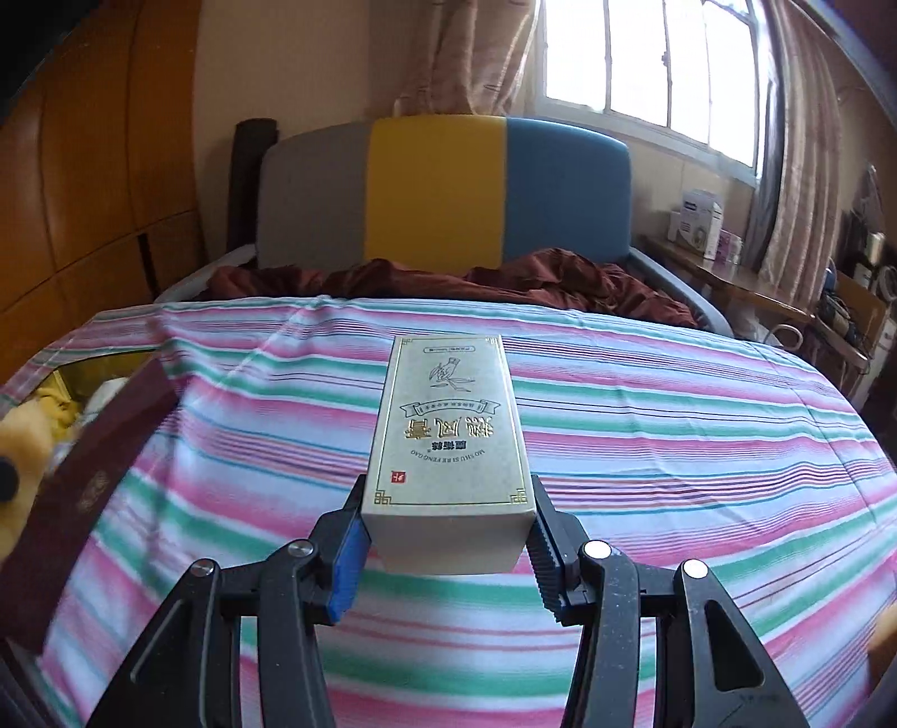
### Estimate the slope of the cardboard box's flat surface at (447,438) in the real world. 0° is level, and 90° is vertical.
9°.

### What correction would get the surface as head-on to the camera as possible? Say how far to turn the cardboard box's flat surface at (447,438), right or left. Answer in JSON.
{"turn": "right", "degrees": 4}

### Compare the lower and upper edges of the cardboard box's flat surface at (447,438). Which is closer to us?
The lower edge.

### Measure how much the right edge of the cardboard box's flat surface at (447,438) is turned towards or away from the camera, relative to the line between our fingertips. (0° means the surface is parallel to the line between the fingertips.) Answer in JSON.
{"direction": "towards", "degrees": 3}

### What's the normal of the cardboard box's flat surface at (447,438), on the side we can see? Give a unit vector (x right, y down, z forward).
[-0.05, -0.78, -0.63]

